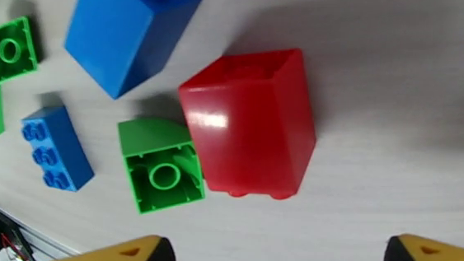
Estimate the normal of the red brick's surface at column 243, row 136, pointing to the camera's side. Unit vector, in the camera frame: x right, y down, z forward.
x=-0.35, y=0.44, z=-0.83

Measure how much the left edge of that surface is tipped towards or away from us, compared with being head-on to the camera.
away from us by 21°

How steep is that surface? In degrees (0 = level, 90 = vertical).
4°

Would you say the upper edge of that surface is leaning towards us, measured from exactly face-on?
yep

